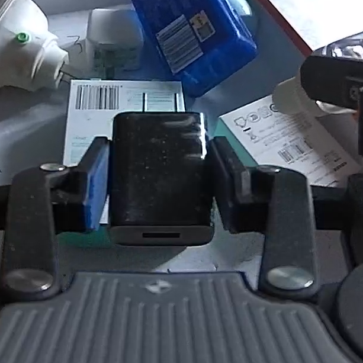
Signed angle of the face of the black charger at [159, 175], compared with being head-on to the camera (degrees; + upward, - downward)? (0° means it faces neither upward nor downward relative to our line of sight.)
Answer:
26
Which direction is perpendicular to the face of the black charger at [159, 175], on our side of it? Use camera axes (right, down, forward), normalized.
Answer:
[0.03, -0.43, -0.90]
